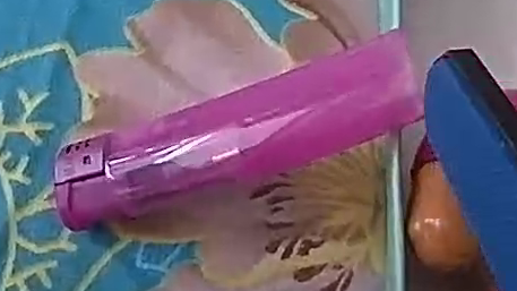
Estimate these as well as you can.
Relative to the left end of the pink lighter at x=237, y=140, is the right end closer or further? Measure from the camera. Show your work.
Ends: right x=420, y=73; left x=50, y=192
Axis, left to right (right, down, forward): (0.91, -0.30, -0.27)
Result: Closer

